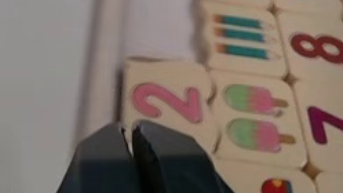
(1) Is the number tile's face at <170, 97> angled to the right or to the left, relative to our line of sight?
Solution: right
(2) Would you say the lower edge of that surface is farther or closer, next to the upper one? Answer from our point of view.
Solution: closer
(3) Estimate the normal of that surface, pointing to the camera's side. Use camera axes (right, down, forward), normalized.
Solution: [0.19, -0.68, -0.71]
